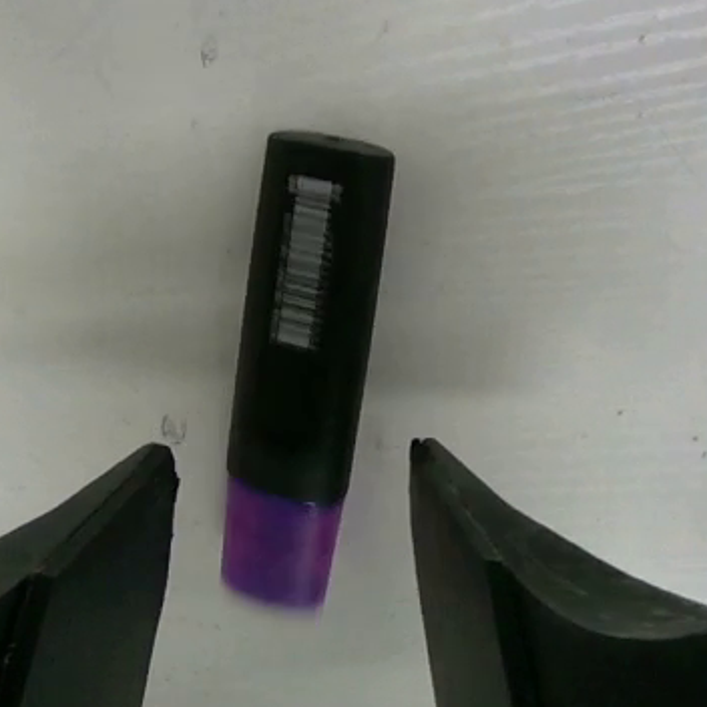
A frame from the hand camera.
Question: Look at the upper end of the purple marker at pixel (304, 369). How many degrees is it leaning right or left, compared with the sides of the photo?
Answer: Right by 7 deg

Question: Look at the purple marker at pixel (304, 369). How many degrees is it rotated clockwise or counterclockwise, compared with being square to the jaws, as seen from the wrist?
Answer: Clockwise by 8 deg

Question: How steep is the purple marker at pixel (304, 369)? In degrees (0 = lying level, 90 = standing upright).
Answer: 6 deg

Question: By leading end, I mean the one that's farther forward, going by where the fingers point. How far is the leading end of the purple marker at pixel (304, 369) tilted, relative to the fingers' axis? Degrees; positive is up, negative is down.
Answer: 62

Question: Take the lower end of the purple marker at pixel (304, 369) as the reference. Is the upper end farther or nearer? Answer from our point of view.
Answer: Nearer

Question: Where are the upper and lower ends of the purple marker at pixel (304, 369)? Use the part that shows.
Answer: (331, 136) and (276, 605)

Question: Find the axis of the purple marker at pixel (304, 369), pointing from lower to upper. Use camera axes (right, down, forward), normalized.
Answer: [0.13, -0.92, -0.36]

